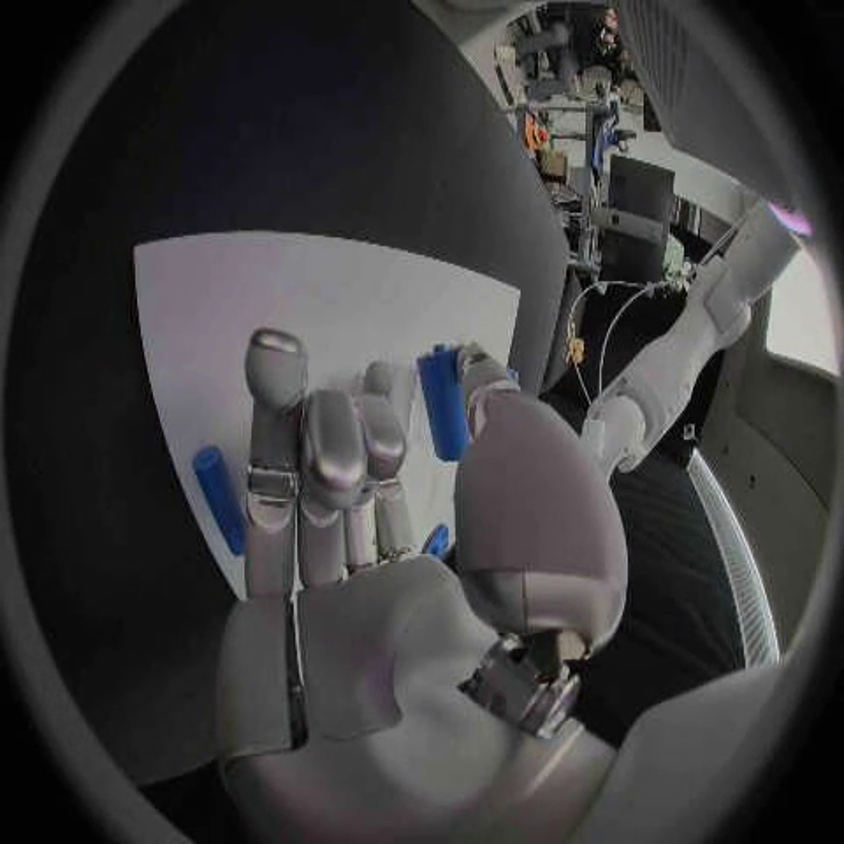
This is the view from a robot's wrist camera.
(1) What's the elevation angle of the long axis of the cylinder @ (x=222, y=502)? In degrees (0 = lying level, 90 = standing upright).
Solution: 3 degrees.
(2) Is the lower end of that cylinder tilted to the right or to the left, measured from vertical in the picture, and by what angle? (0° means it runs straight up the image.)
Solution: Right by 19 degrees.
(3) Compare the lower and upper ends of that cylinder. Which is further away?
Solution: Lower.
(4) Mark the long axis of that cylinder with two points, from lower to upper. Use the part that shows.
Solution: (x=242, y=555) and (x=205, y=447)
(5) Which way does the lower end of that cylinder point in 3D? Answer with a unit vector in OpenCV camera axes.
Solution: (-0.08, 0.91, 0.42)
